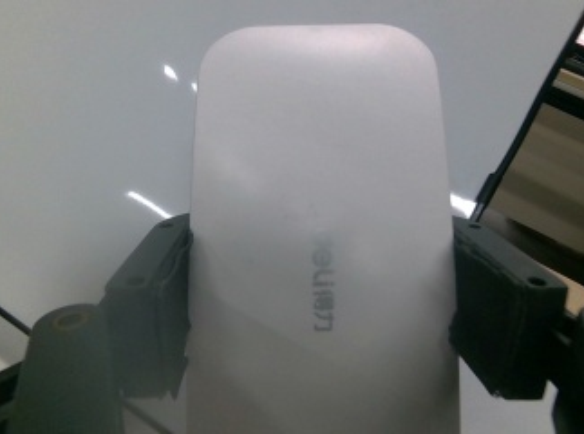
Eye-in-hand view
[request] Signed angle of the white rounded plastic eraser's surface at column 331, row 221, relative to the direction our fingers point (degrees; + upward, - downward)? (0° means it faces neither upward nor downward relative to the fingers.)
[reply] 29
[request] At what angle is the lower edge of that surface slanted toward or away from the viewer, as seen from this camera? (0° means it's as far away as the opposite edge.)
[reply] Toward by 11°.
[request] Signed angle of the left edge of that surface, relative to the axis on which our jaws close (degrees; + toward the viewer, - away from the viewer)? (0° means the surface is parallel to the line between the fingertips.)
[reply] -2
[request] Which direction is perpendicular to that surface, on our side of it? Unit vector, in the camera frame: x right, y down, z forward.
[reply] (0.01, -0.20, -0.98)
